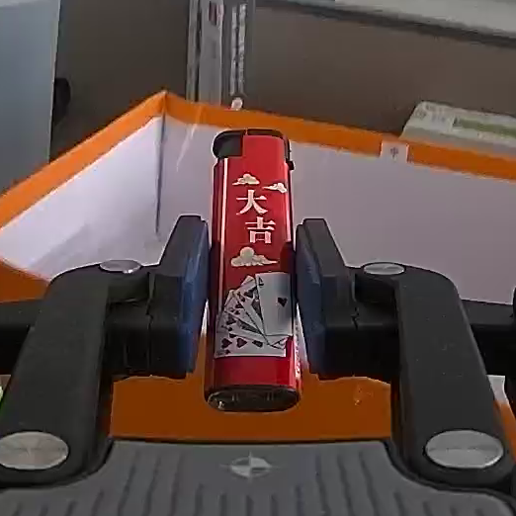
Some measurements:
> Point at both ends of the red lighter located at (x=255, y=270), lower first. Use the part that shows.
(x=256, y=410) and (x=254, y=128)
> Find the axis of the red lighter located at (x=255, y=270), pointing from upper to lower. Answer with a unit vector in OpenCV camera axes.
(0.01, 0.82, -0.57)
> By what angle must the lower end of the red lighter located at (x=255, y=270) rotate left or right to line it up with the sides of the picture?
0°
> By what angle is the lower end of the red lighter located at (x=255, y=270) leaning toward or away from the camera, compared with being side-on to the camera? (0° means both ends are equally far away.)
35° toward the camera
